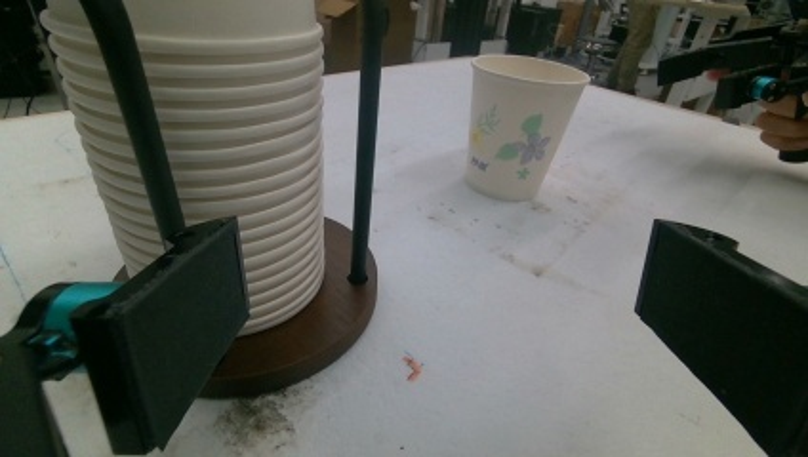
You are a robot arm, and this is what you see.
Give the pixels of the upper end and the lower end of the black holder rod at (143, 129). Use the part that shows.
(105, 0) and (175, 238)

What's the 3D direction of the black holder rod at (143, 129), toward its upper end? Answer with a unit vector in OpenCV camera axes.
(0.06, -0.83, -0.55)

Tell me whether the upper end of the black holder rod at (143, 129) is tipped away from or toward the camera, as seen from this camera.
Toward.

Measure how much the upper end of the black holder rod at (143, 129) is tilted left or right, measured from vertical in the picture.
Left by 16 degrees.

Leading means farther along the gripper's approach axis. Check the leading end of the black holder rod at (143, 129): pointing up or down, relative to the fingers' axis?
Down.

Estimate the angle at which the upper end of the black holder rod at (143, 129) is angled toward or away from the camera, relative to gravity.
Away by 1 degree.

